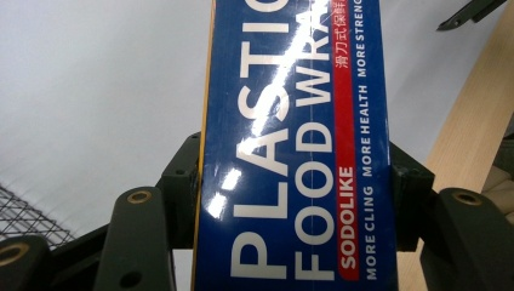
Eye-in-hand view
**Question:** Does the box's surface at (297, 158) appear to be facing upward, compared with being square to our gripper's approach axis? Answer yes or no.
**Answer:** yes

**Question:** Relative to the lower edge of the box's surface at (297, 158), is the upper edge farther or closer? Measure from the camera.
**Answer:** farther

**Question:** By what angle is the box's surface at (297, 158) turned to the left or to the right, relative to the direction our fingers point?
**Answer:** left by 2°

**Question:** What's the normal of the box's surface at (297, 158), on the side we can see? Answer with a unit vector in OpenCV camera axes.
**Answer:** [-0.03, -0.24, -0.97]

